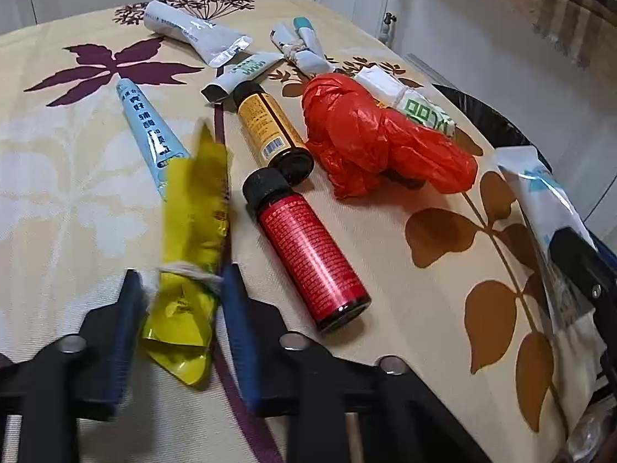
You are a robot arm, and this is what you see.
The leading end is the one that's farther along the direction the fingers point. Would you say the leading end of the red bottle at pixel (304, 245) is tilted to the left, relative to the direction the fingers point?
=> yep
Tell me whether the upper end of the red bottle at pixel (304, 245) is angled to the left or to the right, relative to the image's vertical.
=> left
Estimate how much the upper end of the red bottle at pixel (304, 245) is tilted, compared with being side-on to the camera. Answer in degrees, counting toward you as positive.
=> -24
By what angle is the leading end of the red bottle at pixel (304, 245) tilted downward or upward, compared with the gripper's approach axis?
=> up by 32 degrees
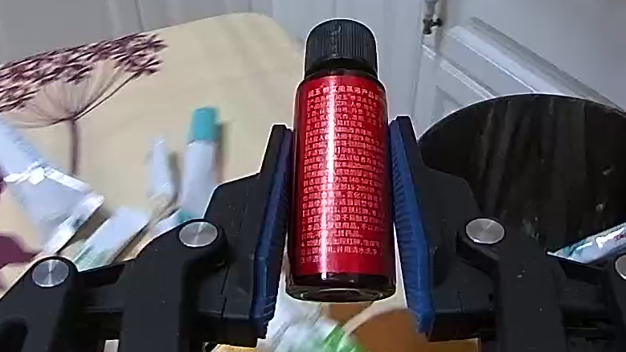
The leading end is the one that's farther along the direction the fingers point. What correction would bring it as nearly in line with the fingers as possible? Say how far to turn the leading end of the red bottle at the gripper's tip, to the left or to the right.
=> 0 degrees
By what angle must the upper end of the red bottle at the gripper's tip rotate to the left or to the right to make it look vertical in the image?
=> 0 degrees
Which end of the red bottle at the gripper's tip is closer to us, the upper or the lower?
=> lower
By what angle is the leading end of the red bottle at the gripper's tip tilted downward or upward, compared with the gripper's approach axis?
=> up by 31 degrees
